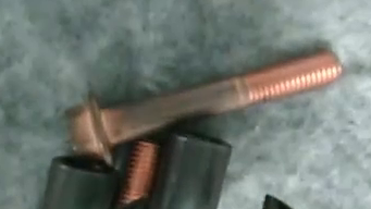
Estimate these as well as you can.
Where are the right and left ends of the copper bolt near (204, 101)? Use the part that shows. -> (341, 64) and (70, 137)
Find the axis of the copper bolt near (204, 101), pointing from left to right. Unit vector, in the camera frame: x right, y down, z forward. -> x=0.96, y=-0.26, z=0.12
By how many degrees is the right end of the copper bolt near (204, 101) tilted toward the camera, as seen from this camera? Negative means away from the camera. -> -10
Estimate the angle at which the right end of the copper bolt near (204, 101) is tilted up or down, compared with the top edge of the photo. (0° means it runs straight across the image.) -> 15° up.
